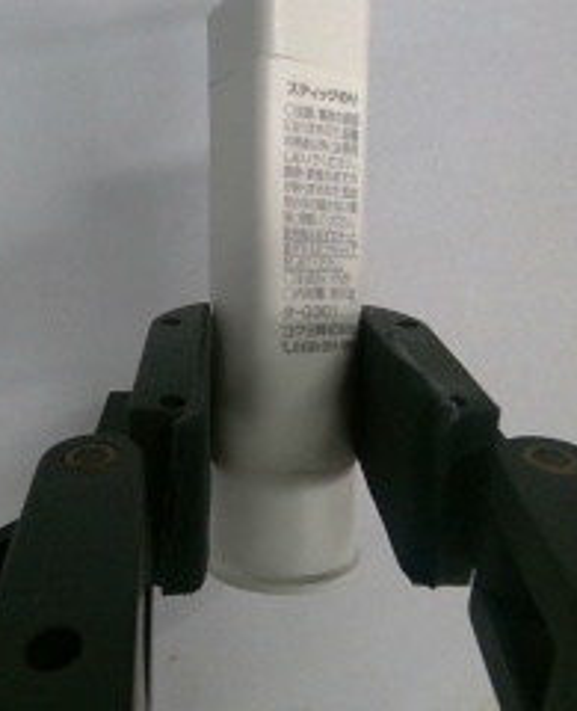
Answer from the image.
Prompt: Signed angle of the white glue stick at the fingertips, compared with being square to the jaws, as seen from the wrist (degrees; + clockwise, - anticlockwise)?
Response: 1

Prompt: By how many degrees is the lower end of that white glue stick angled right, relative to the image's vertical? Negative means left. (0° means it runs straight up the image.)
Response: -1

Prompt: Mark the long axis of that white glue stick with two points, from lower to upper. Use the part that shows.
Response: (x=279, y=590) and (x=290, y=0)

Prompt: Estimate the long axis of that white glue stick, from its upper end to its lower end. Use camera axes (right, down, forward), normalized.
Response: x=-0.02, y=1.00, z=0.05

